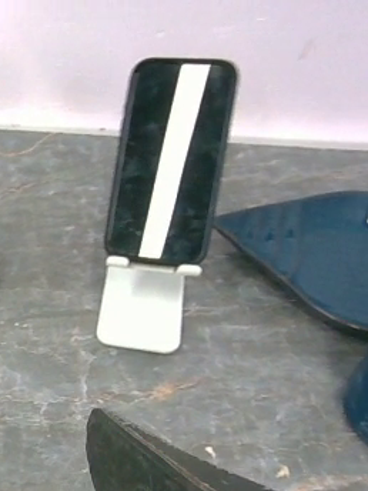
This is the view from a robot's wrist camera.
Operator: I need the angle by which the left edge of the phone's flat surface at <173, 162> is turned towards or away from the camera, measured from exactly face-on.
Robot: Towards by 3°.
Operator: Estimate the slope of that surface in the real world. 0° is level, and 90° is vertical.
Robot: 41°.
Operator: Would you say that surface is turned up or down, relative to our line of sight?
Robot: Up.
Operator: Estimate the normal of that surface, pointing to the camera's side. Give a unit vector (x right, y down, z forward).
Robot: (0.08, -0.10, -0.99)
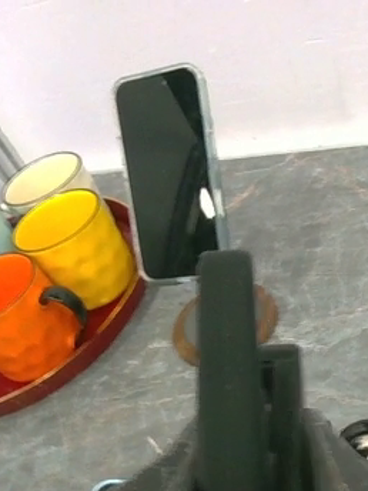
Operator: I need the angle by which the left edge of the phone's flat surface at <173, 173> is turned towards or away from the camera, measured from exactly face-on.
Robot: Away by 28°.
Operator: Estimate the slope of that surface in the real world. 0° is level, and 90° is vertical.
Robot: 53°.
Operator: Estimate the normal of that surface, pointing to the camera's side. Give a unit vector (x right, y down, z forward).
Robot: (-0.45, 0.10, -0.89)
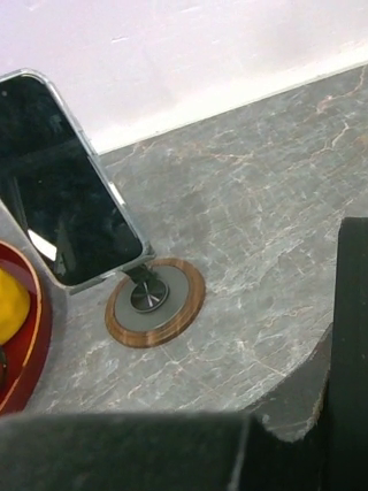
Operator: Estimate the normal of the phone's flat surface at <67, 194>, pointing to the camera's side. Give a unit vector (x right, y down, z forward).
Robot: (-0.11, 0.19, -0.98)
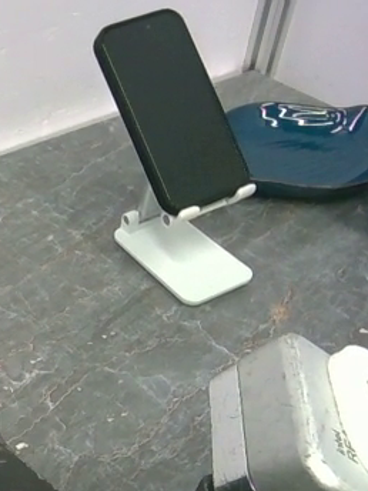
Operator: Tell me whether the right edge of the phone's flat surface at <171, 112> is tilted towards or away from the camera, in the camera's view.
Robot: Away.
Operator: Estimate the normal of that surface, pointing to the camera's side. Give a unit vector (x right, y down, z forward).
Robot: (0.48, -0.22, -0.85)
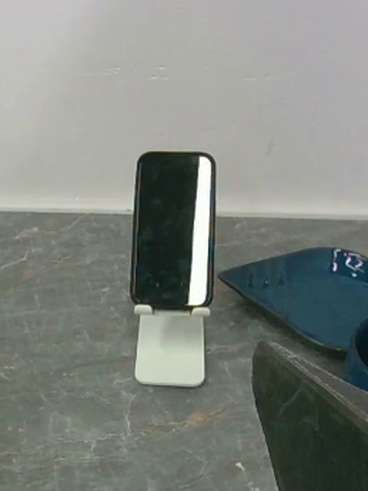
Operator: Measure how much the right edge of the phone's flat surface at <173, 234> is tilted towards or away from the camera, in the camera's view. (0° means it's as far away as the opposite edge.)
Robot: Towards by 3°.
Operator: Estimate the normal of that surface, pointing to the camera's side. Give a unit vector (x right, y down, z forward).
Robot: (-0.02, -0.23, -0.97)
